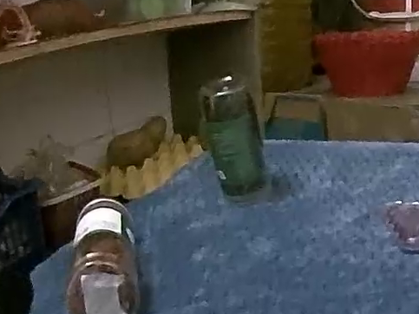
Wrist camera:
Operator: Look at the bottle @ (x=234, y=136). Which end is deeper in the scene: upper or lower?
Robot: the lower end
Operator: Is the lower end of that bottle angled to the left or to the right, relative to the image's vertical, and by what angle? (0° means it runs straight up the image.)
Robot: 14 degrees to the right
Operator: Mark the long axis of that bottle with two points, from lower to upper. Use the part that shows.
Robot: (x=249, y=194) and (x=220, y=77)
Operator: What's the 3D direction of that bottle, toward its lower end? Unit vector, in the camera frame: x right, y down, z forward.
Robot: (0.28, 0.90, 0.33)
